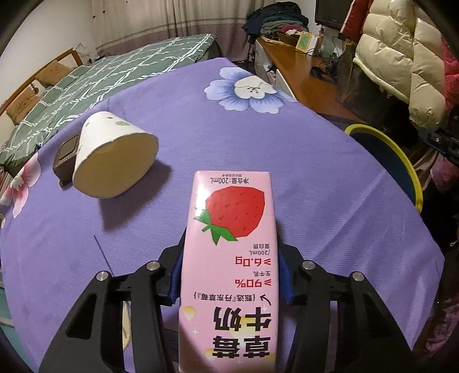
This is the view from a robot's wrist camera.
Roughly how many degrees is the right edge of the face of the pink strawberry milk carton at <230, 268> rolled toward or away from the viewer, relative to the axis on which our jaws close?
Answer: toward by 2°
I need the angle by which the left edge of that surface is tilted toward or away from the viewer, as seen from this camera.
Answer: 0°
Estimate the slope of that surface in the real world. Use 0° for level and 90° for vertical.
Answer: 0°
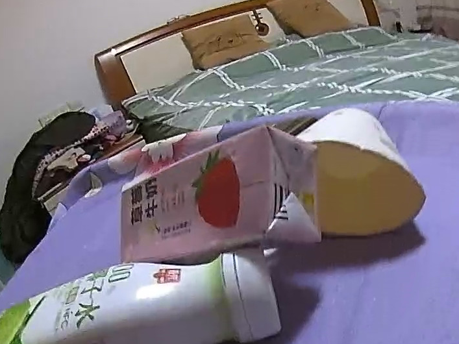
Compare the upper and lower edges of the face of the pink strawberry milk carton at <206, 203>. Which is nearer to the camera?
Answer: lower
